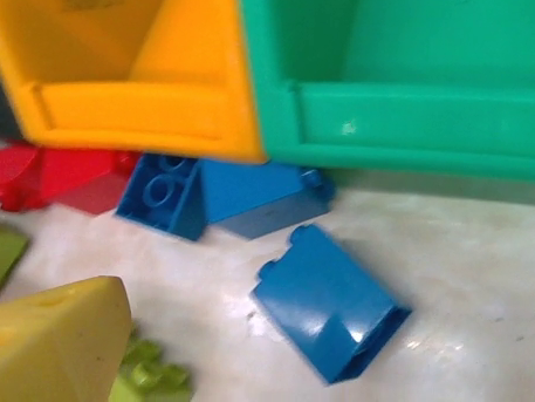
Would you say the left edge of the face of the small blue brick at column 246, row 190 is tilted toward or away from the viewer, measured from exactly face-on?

Away

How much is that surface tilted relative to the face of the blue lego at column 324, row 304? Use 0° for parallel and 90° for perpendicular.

2 degrees

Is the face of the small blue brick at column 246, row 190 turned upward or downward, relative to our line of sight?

Up

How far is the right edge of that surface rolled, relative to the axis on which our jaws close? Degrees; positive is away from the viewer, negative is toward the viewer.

-18

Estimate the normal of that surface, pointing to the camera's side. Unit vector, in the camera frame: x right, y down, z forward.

[-0.42, -0.23, -0.88]

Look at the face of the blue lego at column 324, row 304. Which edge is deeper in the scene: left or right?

Left

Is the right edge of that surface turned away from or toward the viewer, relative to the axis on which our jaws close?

Toward

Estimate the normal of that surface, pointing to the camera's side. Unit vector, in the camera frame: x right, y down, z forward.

[-0.40, -0.26, -0.88]

